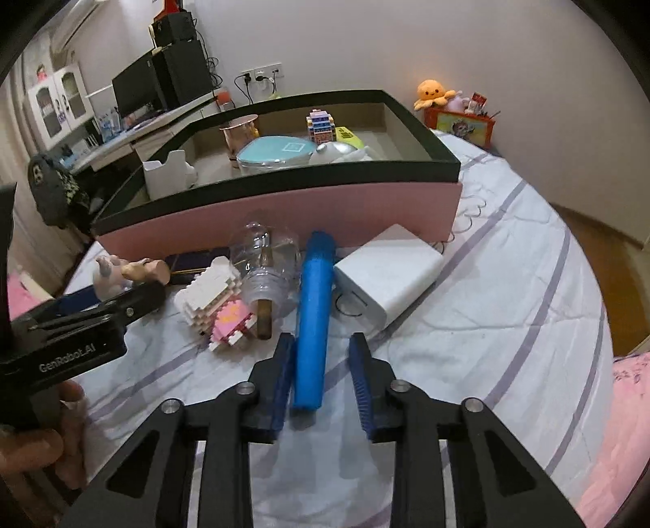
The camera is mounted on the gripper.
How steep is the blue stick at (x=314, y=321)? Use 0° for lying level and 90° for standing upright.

5°.

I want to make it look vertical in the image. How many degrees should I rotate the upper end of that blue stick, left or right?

Turn it left by 5°.

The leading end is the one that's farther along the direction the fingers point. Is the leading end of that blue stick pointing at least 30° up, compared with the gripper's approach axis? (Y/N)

Y

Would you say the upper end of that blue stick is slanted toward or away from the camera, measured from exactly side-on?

Away.

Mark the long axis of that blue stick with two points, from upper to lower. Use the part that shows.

(x=322, y=231) and (x=306, y=409)

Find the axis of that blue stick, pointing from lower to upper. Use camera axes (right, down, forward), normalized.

[0.06, -0.82, 0.57]

